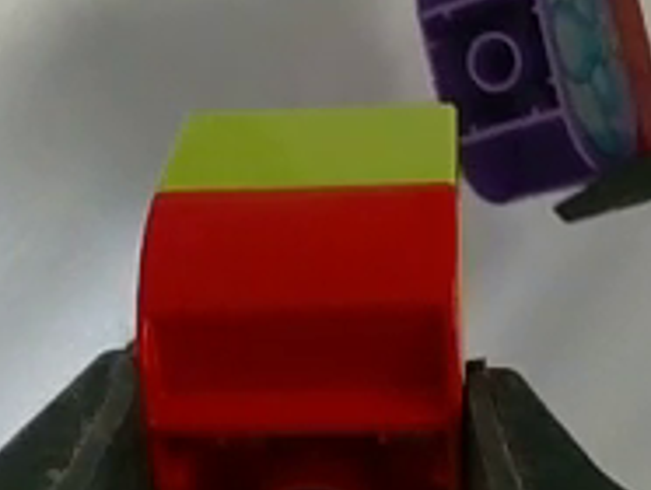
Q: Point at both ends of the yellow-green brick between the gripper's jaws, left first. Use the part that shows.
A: (160, 155) and (455, 144)
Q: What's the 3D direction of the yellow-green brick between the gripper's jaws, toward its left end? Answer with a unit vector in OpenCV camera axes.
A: (-0.98, 0.03, 0.18)
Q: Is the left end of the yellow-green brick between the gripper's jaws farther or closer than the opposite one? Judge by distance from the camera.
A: farther
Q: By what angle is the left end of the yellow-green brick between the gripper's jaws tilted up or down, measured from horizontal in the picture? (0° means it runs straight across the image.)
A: 2° down
